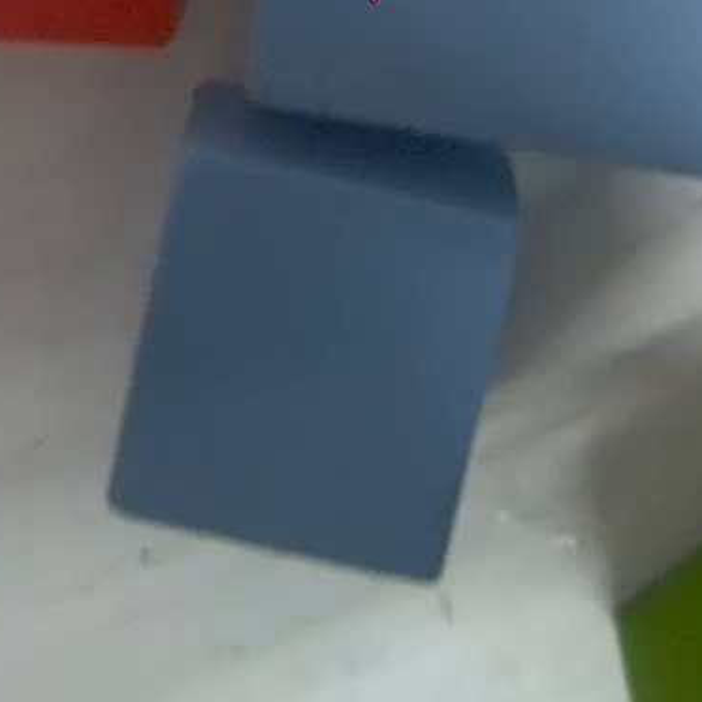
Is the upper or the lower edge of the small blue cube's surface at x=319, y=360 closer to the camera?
Upper.
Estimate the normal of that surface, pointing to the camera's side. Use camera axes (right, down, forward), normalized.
x=0.00, y=0.55, z=-0.84
